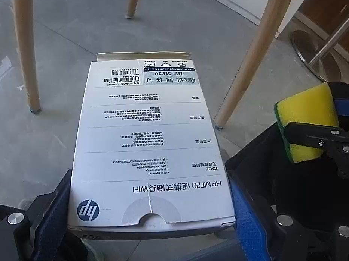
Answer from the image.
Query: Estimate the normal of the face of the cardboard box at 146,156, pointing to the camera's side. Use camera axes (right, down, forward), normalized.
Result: x=0.10, y=-0.55, z=-0.83
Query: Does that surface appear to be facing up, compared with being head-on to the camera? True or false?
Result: true
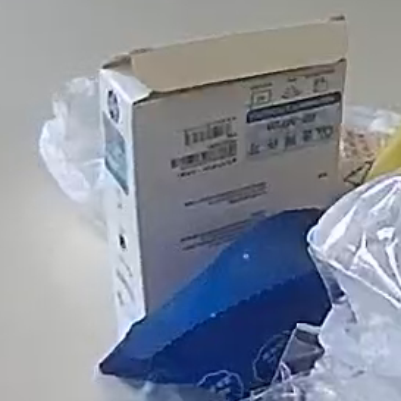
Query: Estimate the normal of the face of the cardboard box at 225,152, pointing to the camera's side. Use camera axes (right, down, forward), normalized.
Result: x=0.40, y=0.44, z=-0.80
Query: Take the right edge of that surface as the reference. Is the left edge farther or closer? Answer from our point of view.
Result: closer
